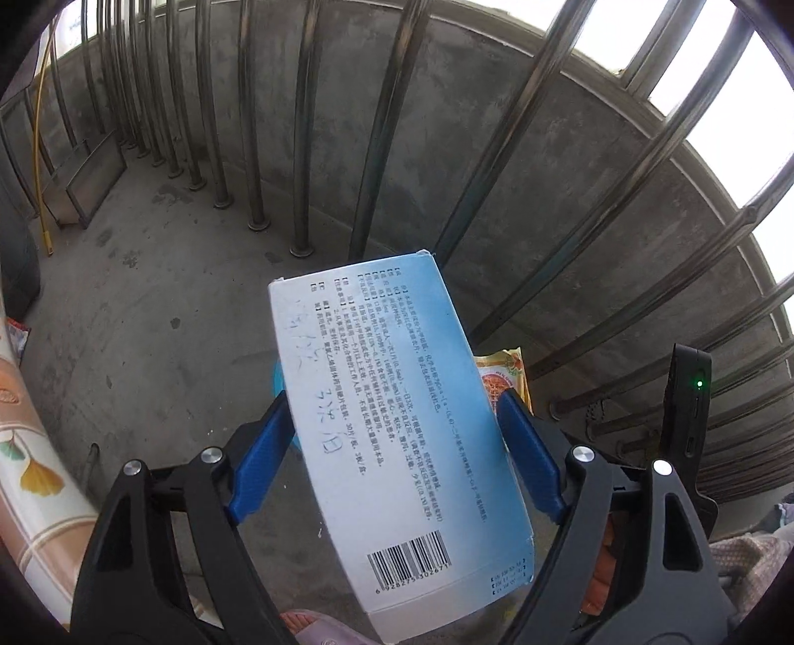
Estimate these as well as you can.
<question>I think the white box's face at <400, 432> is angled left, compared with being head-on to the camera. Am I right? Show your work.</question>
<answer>Normal (right, down, forward): x=0.18, y=-0.48, z=-0.86
Result: Nope</answer>
